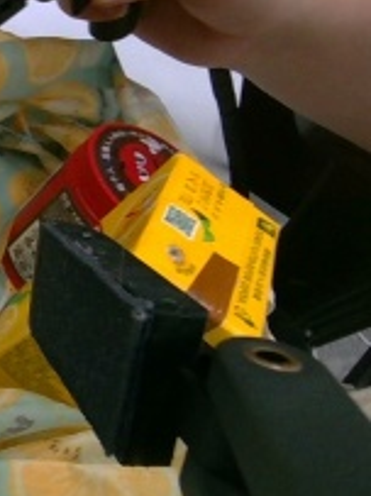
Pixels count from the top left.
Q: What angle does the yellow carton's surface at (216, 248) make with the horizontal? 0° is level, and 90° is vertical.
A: 1 degree
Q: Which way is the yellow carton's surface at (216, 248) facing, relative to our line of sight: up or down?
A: Up
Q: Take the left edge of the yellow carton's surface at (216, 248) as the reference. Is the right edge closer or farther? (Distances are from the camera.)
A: Farther
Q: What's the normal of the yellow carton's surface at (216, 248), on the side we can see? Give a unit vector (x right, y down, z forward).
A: [0.69, -0.51, -0.51]
